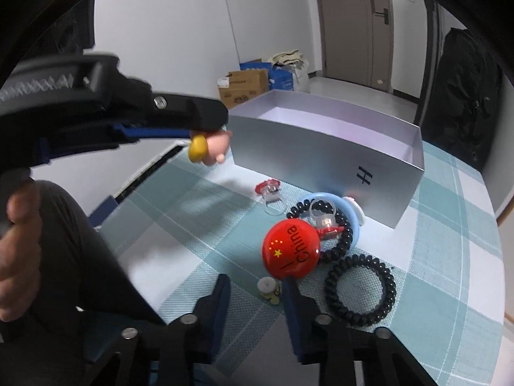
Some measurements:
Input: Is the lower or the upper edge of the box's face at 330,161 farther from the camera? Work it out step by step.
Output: Normal (right, down, forward): [-0.58, 0.59, -0.56]
Result: Lower
